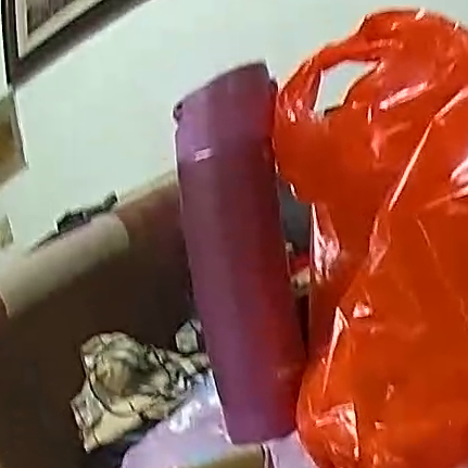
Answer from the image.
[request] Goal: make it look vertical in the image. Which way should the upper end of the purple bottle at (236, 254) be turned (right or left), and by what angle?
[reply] turn it 7 degrees right
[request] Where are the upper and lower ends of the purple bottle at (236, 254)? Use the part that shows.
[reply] (226, 68) and (270, 439)
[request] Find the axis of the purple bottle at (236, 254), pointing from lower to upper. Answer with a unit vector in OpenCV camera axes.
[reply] (-0.17, -0.99, 0.01)
